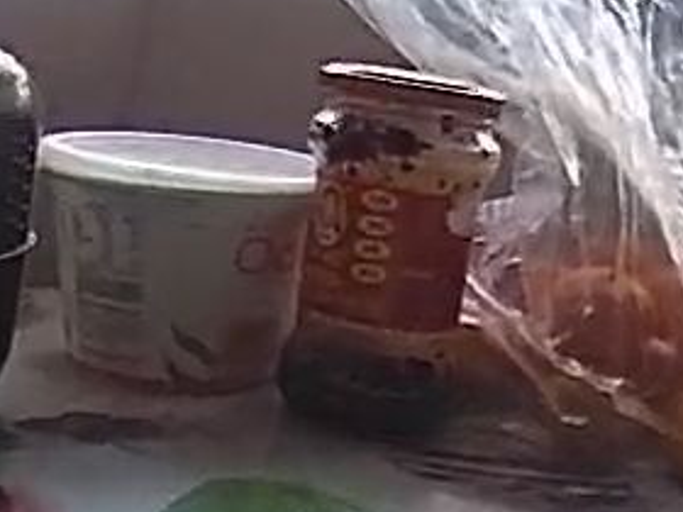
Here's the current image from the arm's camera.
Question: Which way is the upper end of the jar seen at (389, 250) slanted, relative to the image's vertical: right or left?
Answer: Right

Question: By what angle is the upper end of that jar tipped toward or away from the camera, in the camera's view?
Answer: Toward by 10 degrees

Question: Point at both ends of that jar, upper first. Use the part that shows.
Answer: (419, 70) and (359, 431)

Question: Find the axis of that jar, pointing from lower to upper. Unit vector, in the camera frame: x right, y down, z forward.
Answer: [0.15, -0.97, -0.18]

